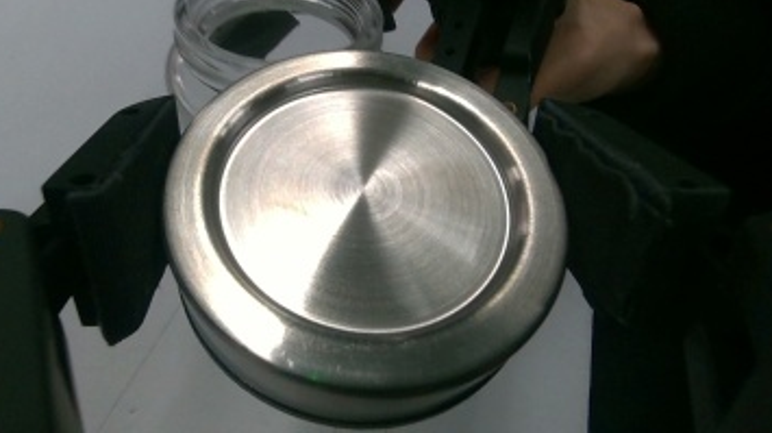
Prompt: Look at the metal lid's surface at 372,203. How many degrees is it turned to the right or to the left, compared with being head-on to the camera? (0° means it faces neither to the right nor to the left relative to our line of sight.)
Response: right by 7 degrees

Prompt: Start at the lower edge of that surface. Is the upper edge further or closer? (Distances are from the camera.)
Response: further

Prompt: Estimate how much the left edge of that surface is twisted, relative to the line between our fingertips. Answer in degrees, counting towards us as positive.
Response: 1

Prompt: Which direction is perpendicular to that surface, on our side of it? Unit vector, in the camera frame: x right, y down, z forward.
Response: [0.13, -0.40, -0.91]

